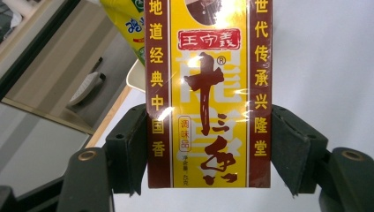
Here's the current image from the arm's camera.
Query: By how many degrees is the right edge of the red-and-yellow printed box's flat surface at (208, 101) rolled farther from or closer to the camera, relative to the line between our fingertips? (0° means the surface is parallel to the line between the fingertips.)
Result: 1° closer
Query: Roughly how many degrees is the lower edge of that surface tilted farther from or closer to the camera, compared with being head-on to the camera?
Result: 3° farther
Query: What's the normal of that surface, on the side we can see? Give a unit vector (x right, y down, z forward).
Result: [-0.02, 0.08, -1.00]
